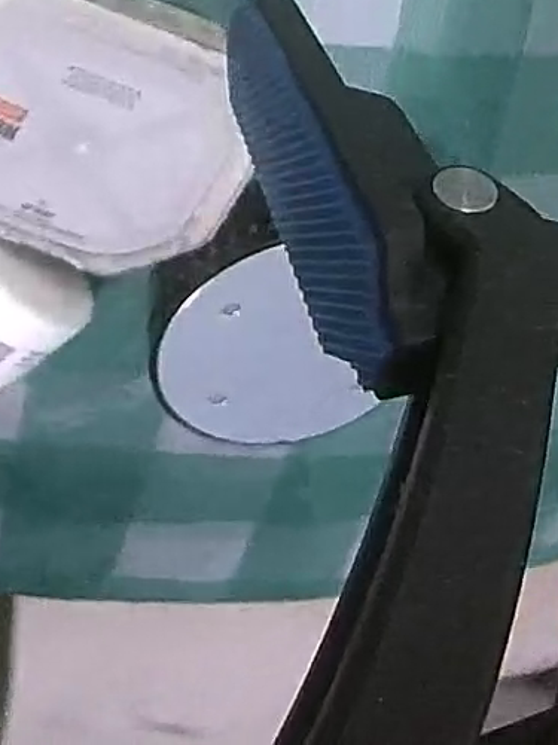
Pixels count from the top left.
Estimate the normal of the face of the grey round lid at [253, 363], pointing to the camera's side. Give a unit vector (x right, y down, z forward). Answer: [0.20, 0.67, -0.72]
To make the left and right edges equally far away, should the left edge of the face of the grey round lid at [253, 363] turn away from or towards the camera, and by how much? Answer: Turn it away from the camera by 14 degrees
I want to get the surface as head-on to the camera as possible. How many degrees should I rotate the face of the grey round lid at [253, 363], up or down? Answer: Turn it up by 42 degrees
